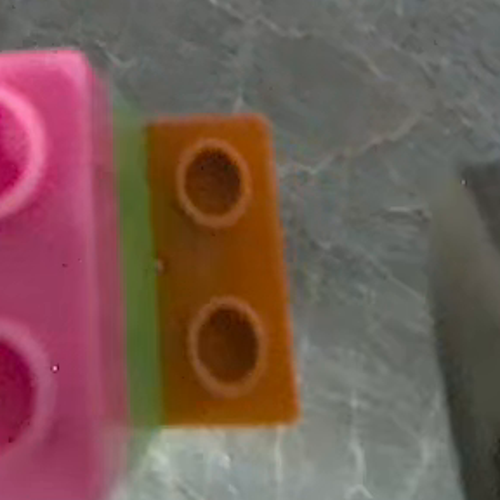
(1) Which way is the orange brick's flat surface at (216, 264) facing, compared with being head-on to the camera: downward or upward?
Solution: Down
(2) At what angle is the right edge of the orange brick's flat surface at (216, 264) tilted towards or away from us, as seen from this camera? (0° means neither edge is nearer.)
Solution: 4 degrees away
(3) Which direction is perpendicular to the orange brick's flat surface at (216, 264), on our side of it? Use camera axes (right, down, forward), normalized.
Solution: x=0.09, y=0.23, z=-0.97
